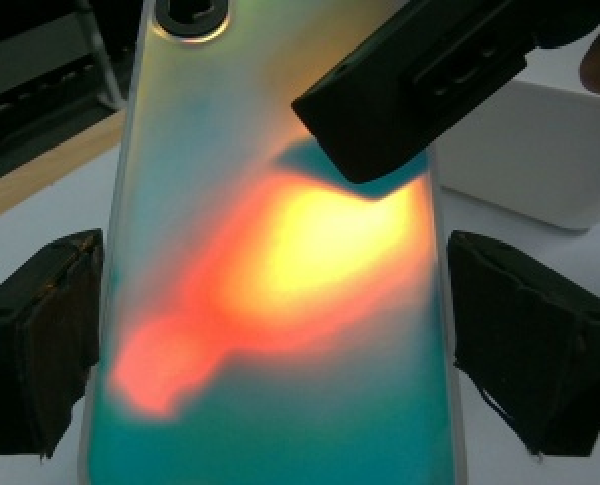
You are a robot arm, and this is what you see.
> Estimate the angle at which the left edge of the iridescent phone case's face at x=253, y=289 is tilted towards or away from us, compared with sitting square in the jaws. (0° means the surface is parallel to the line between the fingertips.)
0°.
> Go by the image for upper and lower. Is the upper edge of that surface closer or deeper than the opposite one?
Deeper.
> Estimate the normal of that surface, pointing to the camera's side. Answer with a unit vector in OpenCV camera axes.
(0.15, -0.28, -0.95)
